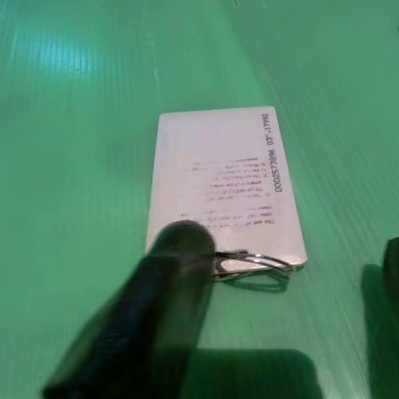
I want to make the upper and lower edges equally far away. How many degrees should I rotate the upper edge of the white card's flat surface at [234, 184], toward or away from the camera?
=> turn it toward the camera by 41°
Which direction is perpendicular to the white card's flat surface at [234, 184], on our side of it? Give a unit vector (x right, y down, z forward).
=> x=-0.11, y=-0.62, z=-0.78
